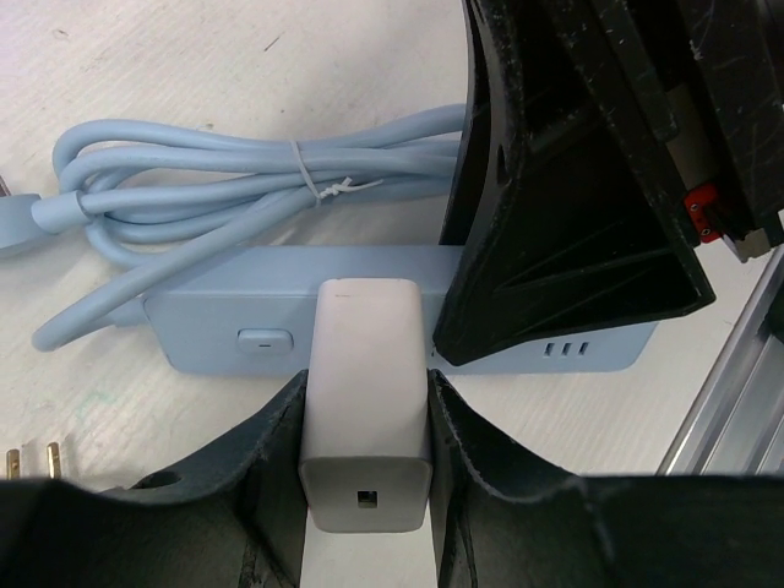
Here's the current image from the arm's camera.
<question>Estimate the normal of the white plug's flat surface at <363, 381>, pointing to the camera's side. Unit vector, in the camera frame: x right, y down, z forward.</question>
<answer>(0.04, -0.63, -0.78)</answer>
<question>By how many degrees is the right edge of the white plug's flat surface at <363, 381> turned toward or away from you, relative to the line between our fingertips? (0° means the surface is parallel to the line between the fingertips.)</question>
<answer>2° away from me</answer>
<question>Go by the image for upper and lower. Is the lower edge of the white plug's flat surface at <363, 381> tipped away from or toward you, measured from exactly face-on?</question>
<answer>toward me</answer>
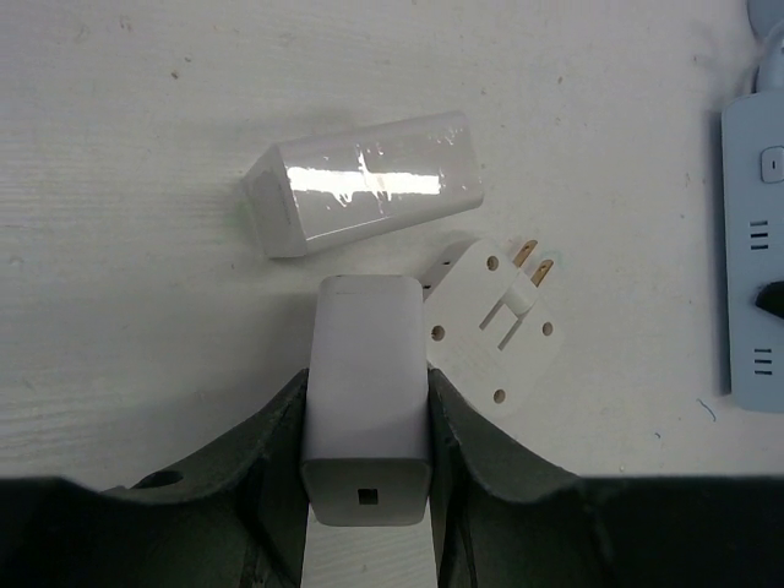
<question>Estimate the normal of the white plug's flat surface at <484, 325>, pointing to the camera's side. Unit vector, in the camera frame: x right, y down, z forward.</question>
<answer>(0.44, 0.06, -0.90)</answer>
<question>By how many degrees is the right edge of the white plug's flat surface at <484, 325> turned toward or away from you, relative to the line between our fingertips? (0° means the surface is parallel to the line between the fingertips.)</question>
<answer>26° away from me</answer>
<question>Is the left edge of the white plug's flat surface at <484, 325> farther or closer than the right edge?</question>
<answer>closer</answer>
